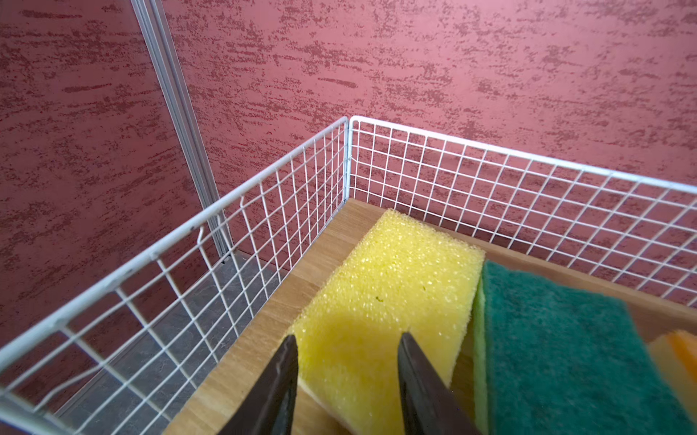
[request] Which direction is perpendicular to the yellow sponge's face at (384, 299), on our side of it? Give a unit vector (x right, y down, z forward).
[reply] (0.08, -0.78, -0.63)
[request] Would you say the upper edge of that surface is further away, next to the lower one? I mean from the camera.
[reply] yep
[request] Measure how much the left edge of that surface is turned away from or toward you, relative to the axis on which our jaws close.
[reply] 4° toward
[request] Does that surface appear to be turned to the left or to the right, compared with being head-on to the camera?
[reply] right
